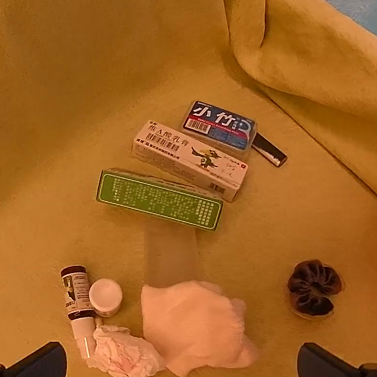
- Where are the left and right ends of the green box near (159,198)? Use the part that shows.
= (99,181) and (220,216)
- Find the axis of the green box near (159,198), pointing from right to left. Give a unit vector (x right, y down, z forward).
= x=-0.95, y=-0.29, z=-0.08
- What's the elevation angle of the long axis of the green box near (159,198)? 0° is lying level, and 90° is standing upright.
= 3°
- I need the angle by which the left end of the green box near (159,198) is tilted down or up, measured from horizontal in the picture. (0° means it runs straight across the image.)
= Up by 16°
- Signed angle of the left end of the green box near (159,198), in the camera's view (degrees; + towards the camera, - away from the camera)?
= 1
